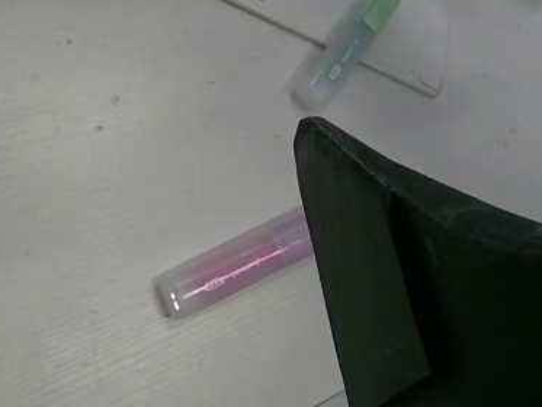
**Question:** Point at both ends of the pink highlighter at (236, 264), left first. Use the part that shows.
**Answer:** (161, 302) and (311, 226)

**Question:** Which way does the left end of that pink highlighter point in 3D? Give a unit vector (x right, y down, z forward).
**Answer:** x=-0.80, y=0.39, z=-0.45

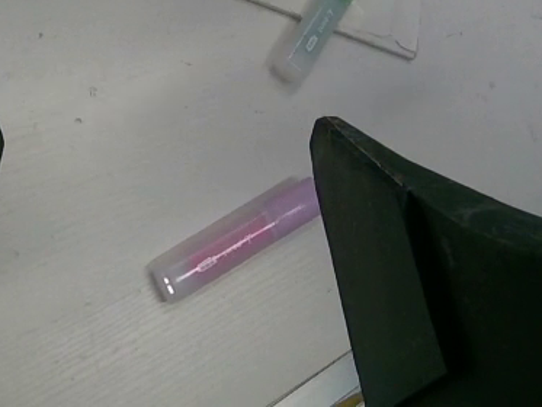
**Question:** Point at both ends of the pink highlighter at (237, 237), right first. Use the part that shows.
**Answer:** (317, 185) and (155, 290)

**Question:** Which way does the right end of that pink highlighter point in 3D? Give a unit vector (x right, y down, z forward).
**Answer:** x=0.75, y=-0.48, z=0.44

